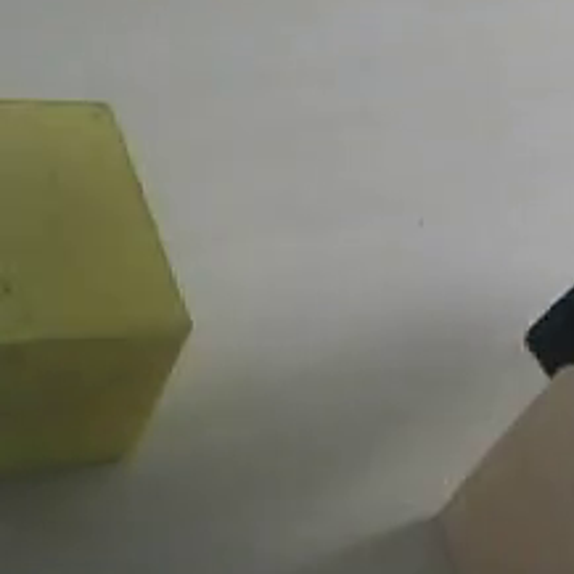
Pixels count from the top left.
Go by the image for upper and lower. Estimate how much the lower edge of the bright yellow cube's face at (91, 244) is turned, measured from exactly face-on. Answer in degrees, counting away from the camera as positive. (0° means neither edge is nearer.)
-37
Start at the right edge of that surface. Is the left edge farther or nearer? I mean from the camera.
nearer
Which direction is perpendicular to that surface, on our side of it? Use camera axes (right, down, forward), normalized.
x=0.27, y=-0.57, z=-0.77
